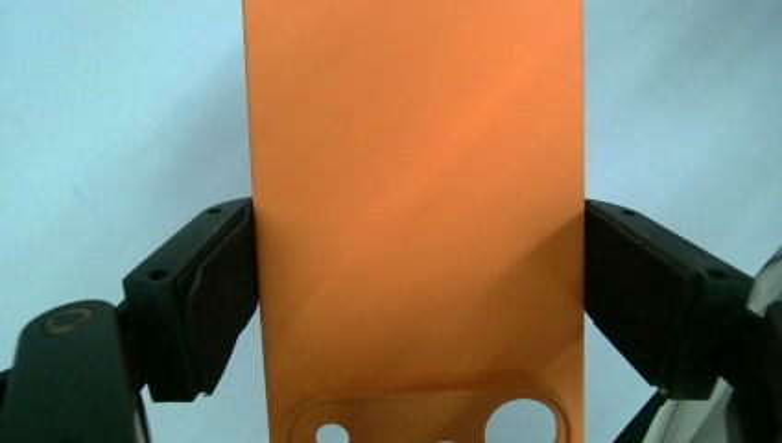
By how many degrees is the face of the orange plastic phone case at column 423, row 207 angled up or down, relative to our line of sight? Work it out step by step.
Normal (right, down, forward): [0.02, 0.07, -1.00]
Result: 2 degrees down.
